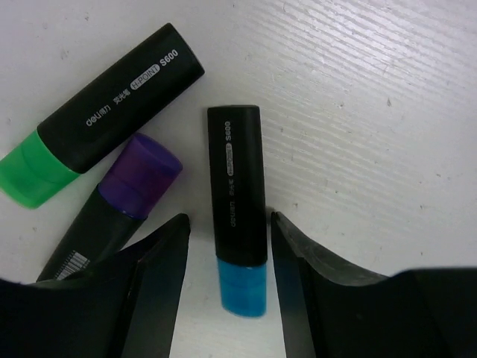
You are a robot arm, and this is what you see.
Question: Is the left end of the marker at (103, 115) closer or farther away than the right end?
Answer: farther away

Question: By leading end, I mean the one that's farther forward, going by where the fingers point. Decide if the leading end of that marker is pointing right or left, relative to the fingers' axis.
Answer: right

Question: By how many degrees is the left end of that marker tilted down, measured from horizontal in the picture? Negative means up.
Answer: 40

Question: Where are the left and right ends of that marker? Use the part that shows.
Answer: (7, 194) and (187, 45)

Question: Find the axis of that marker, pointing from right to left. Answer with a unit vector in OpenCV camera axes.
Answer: x=-0.81, y=0.57, z=0.15

